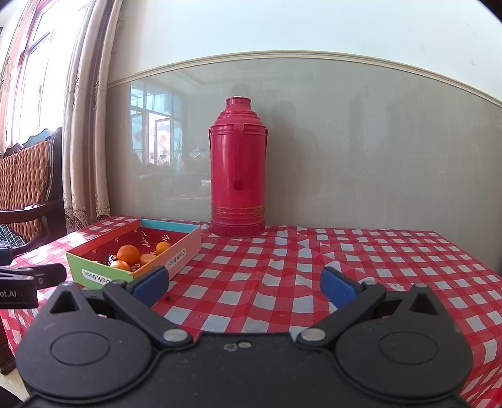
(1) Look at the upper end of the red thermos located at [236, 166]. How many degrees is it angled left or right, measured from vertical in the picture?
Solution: Left by 1°
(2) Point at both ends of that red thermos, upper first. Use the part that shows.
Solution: [235, 96] and [238, 237]
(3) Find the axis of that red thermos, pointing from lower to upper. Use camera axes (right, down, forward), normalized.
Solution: [-0.01, -0.98, -0.21]
